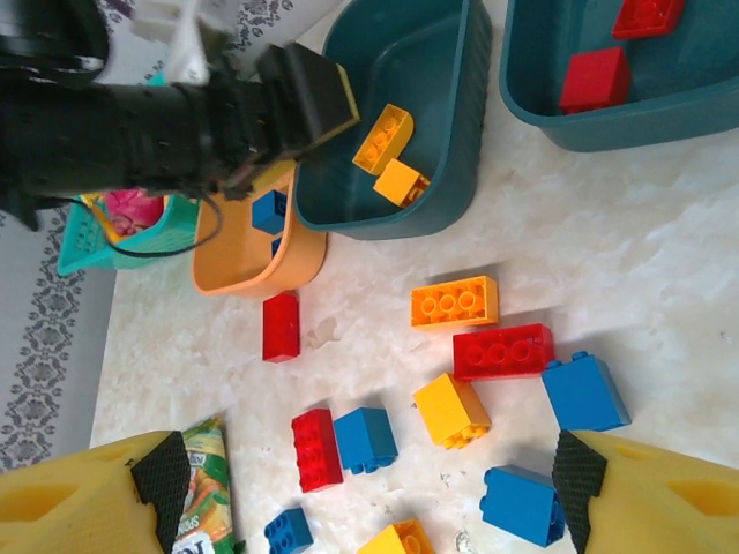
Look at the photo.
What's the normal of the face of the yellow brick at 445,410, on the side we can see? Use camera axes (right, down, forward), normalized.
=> (-0.63, -0.26, -0.73)
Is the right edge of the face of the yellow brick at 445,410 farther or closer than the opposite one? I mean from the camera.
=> closer
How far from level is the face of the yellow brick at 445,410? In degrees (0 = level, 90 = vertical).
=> 0°
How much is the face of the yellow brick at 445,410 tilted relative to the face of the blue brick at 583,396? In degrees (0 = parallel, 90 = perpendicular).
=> 1°
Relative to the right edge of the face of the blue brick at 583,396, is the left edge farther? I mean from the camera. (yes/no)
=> yes
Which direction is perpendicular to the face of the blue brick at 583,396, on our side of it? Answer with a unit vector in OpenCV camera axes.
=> (-0.62, -0.27, -0.73)
